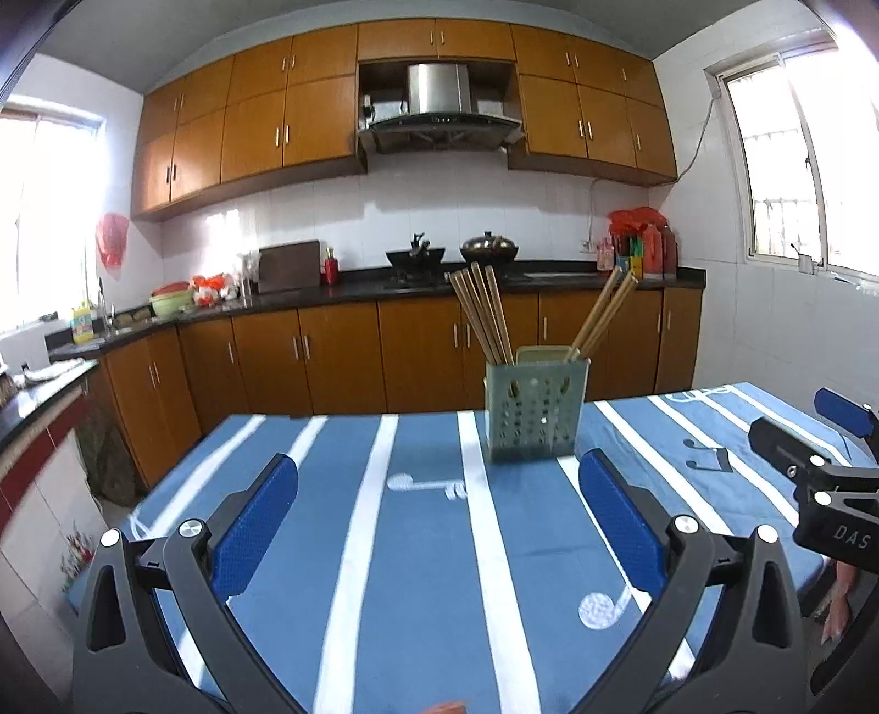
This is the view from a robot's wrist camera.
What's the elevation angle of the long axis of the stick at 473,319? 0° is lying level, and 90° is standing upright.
62°

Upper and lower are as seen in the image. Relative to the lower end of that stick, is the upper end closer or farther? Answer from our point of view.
closer

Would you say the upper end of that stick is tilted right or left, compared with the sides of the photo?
left

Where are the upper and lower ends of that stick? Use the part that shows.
453,273 and 493,365

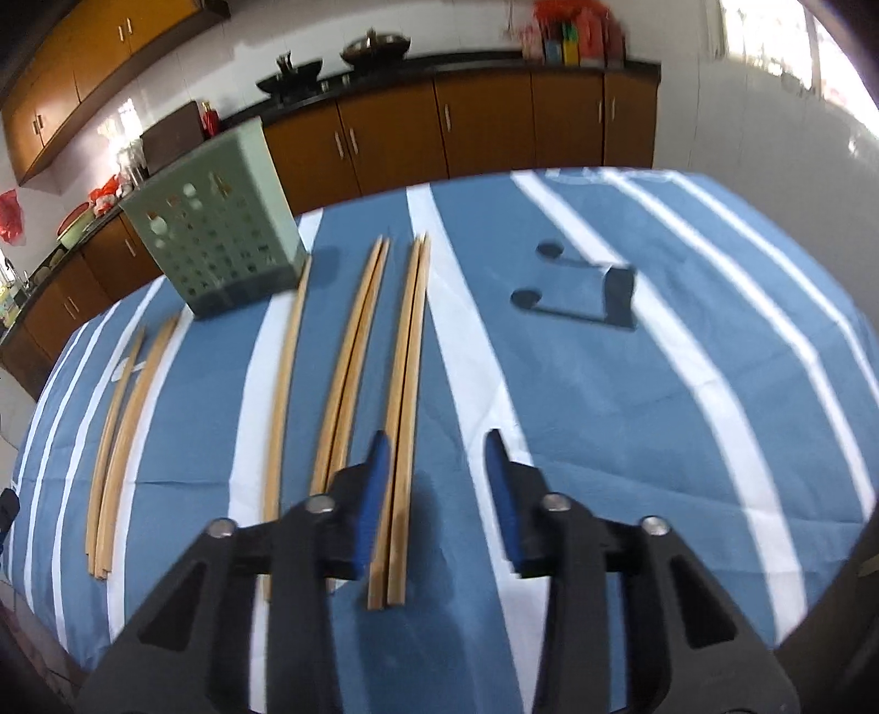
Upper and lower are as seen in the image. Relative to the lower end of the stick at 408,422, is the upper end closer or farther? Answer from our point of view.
farther

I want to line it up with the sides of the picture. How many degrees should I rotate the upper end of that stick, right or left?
turn it left by 5°

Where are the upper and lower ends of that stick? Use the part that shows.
426,237 and 395,604

